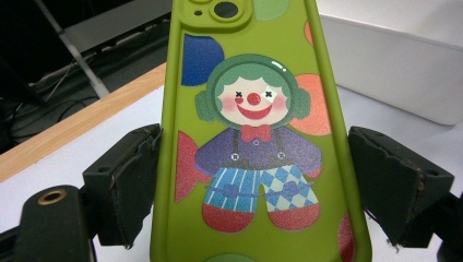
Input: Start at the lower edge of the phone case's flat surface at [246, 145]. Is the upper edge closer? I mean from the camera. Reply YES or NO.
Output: NO
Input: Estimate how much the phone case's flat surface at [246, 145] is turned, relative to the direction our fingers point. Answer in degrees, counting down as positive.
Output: -40
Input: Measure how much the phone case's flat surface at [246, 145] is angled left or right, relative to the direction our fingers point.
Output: Right by 3°.
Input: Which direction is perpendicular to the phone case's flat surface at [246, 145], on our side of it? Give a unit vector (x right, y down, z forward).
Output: [0.04, -0.37, -0.93]
